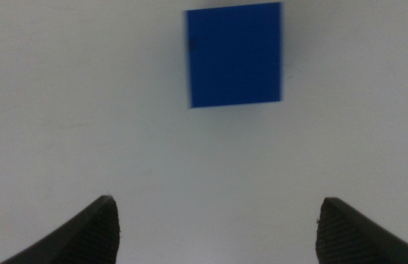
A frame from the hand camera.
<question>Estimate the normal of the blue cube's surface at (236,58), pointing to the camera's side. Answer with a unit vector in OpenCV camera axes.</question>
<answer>(-0.06, 0.12, -0.99)</answer>
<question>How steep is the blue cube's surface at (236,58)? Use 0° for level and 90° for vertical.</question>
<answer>4°</answer>
